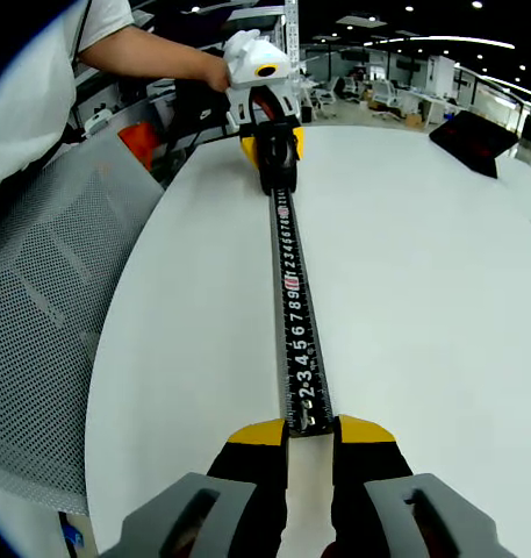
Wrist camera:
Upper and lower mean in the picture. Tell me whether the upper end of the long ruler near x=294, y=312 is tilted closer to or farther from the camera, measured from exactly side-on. farther from the camera
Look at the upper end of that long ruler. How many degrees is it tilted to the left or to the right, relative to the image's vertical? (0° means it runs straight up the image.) 7 deg to the left
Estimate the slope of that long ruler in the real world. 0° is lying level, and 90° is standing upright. 3 deg
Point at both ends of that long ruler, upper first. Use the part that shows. x=280, y=188 and x=311, y=435
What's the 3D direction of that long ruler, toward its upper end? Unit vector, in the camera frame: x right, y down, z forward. (-0.02, -0.71, 0.71)
